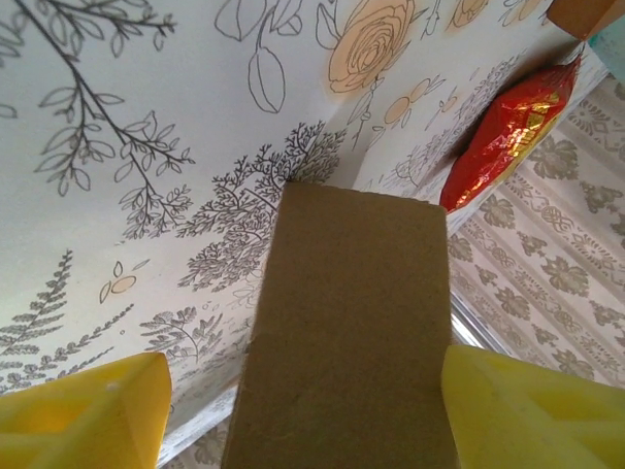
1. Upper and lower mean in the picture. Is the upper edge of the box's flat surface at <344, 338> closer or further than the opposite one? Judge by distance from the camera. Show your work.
Normal (right, down, forward): (0.09, -0.45, -0.89)
Result: further
